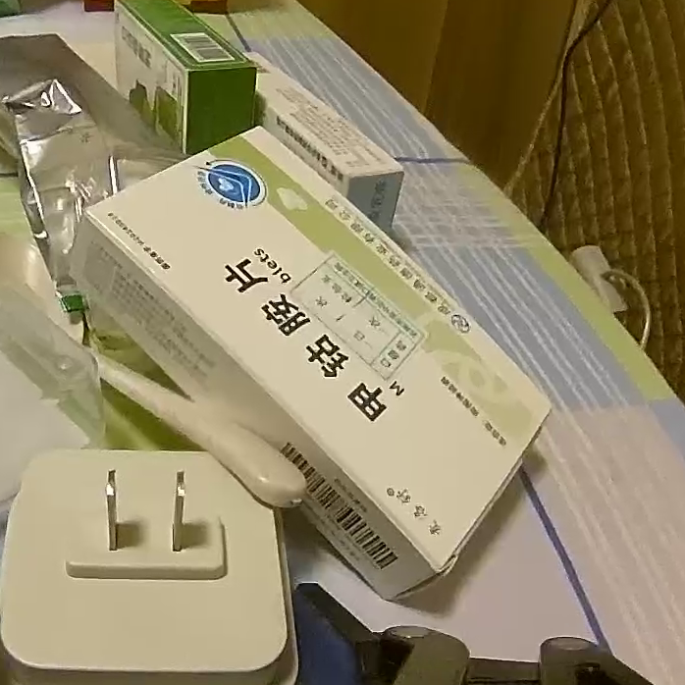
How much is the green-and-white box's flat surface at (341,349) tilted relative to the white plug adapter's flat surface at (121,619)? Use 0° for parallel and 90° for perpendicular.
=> 17°
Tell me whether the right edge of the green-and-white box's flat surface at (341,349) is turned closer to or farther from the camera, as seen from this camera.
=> farther from the camera
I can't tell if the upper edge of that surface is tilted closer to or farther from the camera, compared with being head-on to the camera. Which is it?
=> farther from the camera
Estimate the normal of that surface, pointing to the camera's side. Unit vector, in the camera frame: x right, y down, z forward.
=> [0.44, -0.54, -0.72]
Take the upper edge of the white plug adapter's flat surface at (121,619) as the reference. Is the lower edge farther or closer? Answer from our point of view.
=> closer
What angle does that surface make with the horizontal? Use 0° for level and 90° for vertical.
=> 2°
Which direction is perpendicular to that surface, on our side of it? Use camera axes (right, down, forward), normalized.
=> [0.21, -0.72, -0.66]
